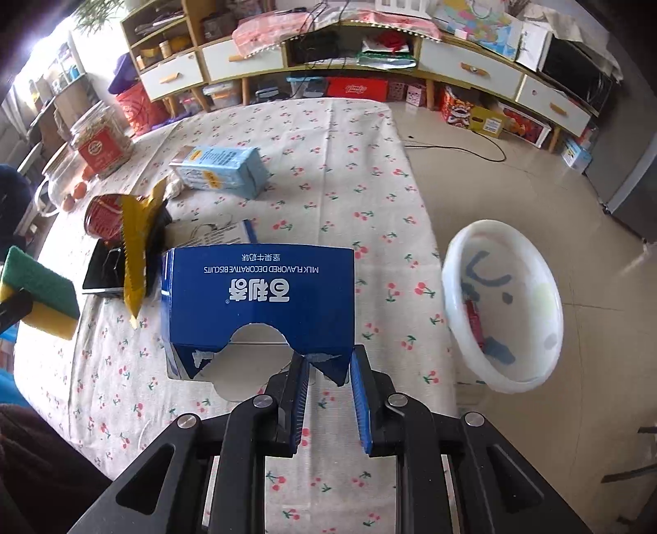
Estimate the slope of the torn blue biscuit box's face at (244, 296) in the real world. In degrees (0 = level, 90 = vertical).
20 deg
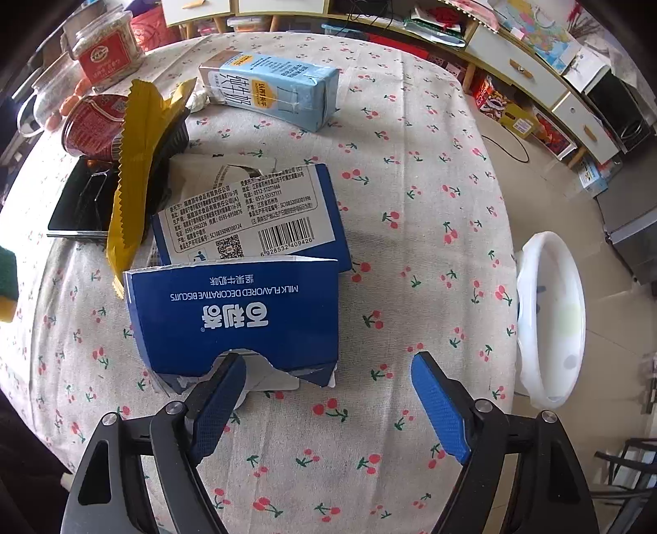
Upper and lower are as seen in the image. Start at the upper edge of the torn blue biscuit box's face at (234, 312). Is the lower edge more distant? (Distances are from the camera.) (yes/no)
yes
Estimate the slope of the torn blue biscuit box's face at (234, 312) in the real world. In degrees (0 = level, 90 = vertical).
27 deg
